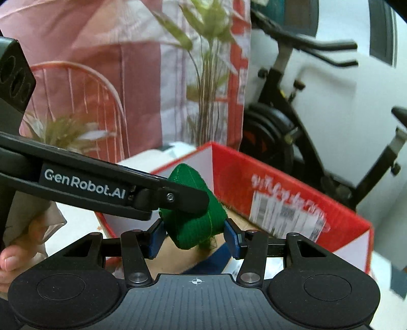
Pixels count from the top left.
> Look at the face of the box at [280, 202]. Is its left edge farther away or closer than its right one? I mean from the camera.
Farther away.
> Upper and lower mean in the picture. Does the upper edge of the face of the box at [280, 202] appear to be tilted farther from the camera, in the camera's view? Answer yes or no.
No.
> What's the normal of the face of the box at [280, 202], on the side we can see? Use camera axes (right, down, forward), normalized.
(-0.66, 0.32, -0.68)
